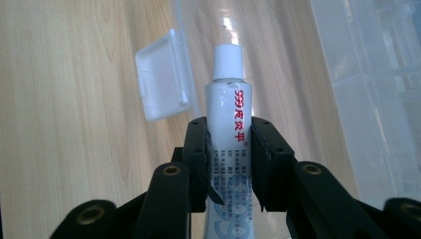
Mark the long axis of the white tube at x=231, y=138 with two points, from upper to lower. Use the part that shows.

x=227, y=44 and x=234, y=238

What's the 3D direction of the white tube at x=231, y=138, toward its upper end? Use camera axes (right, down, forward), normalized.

[-0.02, -0.99, 0.12]

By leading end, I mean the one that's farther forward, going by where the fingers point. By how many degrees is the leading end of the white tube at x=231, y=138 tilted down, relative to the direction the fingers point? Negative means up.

-66

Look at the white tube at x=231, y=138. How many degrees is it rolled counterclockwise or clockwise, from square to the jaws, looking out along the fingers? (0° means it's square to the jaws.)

Counterclockwise by 2 deg.

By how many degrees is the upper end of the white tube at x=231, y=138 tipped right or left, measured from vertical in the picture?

Left by 2 deg.

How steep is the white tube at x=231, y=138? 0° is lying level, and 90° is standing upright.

1 deg.

